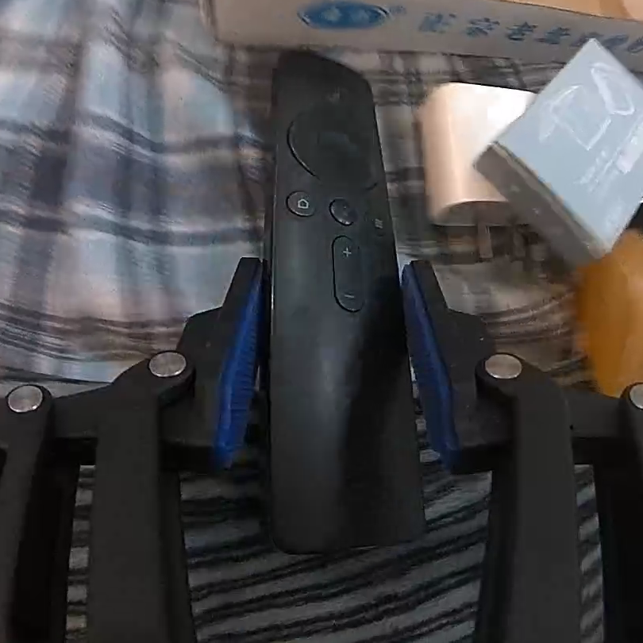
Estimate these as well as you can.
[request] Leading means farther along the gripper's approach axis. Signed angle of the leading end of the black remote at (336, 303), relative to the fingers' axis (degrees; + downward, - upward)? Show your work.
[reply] Ends: upper (325, 50); lower (348, 551)
Axis, lower to upper (right, down, forward): (-0.03, -0.95, 0.32)
Fingers: (0.01, -0.58, 0.81)
Result: -35
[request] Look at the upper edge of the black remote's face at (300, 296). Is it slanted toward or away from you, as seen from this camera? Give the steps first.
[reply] Normal (right, down, forward): (0.18, -0.32, -0.93)
Result: Away.
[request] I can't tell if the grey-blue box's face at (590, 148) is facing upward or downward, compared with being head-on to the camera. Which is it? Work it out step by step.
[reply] Normal (right, down, forward): (0.07, -0.09, -0.99)
Result: Up.
